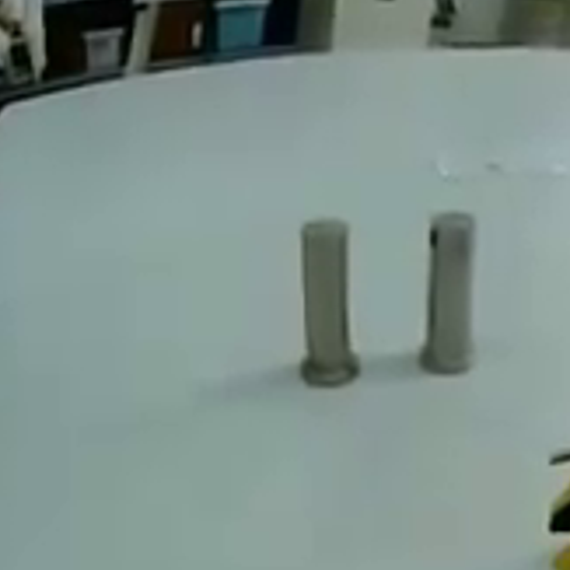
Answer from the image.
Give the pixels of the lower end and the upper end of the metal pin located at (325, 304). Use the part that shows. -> (329, 386) and (325, 221)
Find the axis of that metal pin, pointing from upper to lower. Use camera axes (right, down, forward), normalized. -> (0.06, 0.91, 0.41)
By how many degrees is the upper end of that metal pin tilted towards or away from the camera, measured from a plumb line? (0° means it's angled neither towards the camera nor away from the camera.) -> away by 2°
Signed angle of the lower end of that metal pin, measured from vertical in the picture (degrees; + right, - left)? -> 1
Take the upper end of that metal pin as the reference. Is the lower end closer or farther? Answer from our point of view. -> farther
